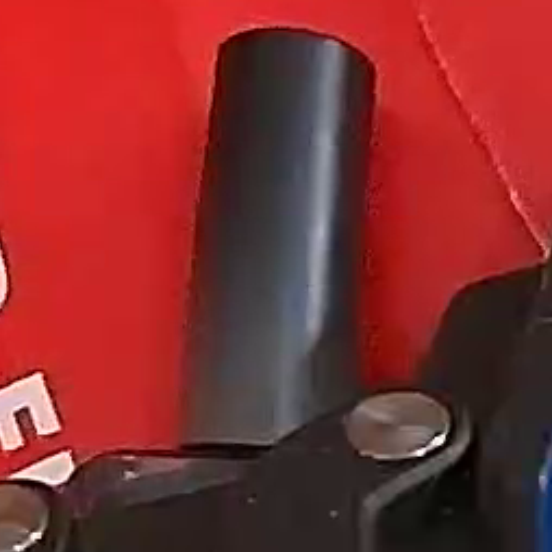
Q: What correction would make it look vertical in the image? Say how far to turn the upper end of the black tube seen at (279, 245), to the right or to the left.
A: Turn it 6 deg to the left
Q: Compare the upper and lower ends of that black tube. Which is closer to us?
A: The lower end
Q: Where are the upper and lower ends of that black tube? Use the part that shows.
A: (306, 30) and (261, 460)
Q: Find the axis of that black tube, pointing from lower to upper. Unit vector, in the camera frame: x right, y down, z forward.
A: [0.12, -0.93, 0.34]
